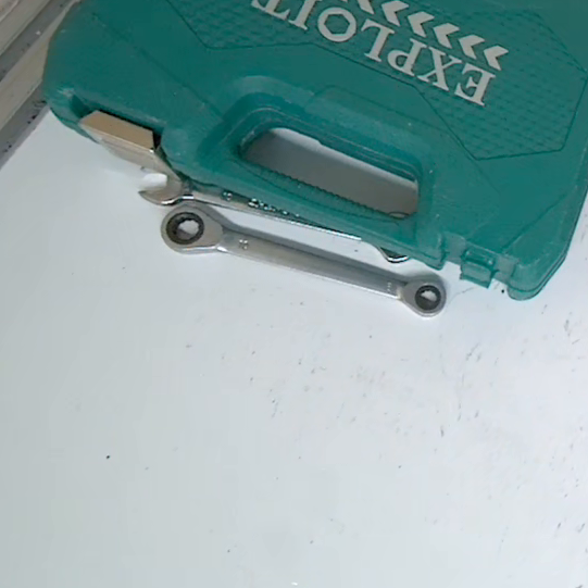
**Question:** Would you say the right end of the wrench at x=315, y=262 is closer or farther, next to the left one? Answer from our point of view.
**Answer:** Closer.

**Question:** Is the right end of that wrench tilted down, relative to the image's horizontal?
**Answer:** Yep.

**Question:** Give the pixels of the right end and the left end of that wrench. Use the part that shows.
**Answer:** x=445, y=300 and x=163, y=217

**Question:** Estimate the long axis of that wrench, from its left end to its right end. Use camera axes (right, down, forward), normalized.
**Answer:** (0.94, 0.29, -0.19)

